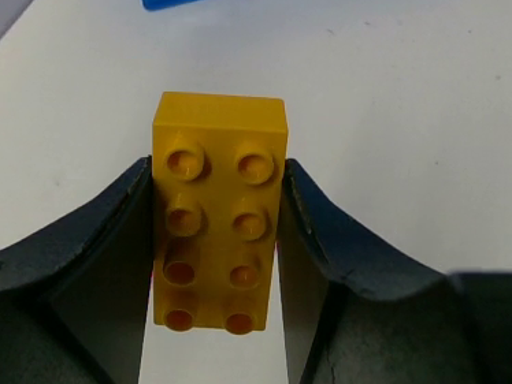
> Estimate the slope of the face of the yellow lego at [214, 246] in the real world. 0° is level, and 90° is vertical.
50°
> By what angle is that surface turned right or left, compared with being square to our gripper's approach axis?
1° right
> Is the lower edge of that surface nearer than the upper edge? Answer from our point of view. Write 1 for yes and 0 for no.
0
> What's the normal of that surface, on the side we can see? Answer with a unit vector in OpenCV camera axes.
(0.03, 0.48, -0.88)
